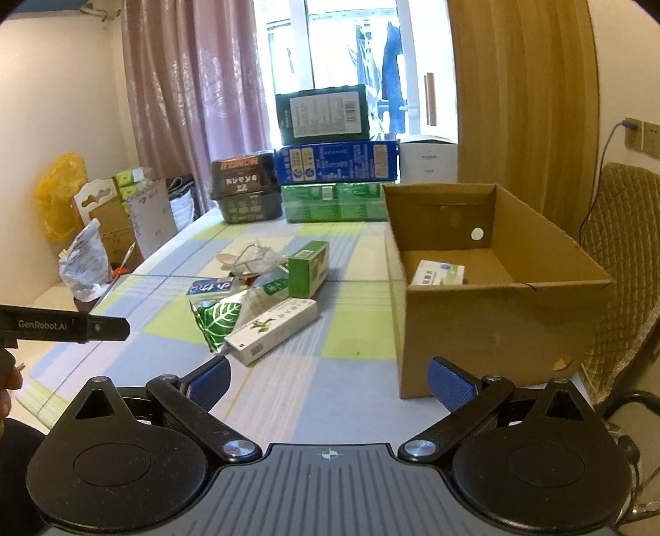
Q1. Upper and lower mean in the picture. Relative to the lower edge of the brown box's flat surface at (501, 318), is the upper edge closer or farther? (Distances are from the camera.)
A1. Closer

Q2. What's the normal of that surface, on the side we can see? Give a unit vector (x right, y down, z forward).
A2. [-0.10, 0.46, -0.88]

